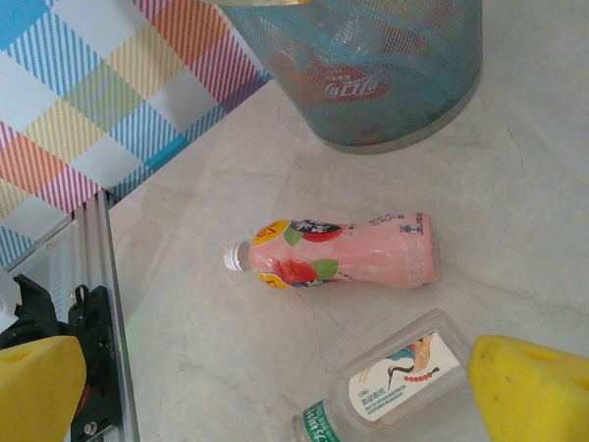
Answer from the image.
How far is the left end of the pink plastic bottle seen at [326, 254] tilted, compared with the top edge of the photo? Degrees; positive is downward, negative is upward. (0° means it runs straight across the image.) 2
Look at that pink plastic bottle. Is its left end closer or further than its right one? Further
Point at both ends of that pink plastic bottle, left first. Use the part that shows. [225, 258] and [434, 249]
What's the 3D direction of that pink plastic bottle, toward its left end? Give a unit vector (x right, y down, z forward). (-0.91, 0.08, 0.40)
